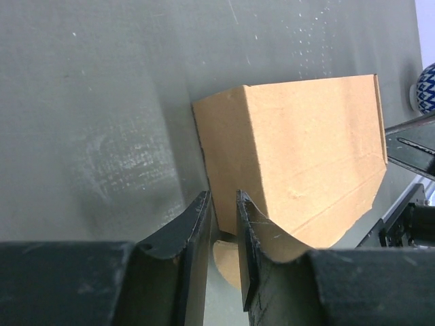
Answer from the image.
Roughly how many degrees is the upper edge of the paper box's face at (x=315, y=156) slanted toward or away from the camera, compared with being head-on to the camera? 2 degrees away
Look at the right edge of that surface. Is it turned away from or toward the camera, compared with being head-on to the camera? away
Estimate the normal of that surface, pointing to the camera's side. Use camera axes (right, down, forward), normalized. [0.62, 0.00, -0.79]
